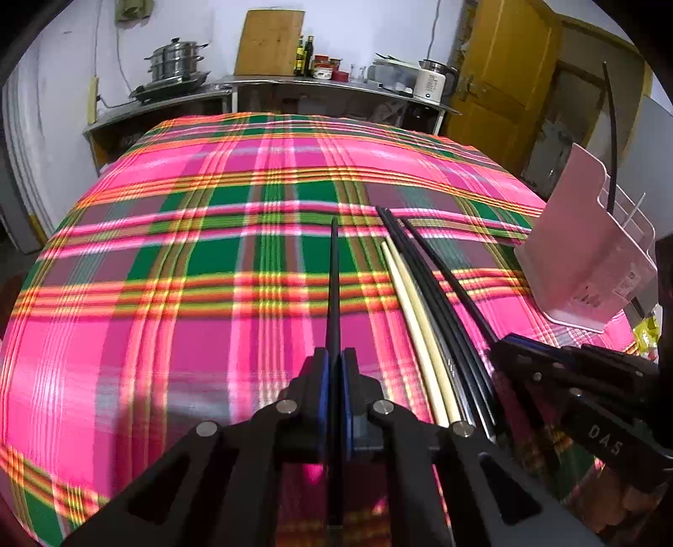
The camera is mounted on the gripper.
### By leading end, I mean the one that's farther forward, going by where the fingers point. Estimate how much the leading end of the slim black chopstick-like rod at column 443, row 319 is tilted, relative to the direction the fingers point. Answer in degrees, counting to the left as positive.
15

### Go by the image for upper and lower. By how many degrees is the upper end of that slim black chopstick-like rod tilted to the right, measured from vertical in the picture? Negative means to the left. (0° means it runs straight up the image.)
-25

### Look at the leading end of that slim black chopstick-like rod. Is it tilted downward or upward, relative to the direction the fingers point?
Up.

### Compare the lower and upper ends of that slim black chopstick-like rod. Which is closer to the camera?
Lower.

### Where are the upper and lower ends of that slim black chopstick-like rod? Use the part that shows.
column 380, row 205 and column 490, row 438

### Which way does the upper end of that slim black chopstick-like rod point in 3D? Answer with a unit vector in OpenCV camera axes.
(-0.22, -0.74, 0.64)

